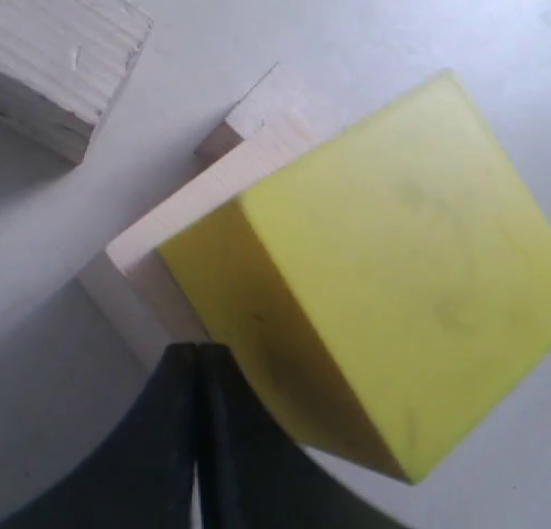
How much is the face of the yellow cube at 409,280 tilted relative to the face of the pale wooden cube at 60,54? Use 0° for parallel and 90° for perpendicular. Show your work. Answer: Normal (right, down, forward): (0.42, -0.11, -0.90)
Other normal: (0.43, -0.12, -0.89)
Result: 1°.
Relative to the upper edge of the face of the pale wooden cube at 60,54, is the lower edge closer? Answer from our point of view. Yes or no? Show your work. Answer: Normal (right, down, forward): (0.43, -0.12, -0.89)
Result: Yes.
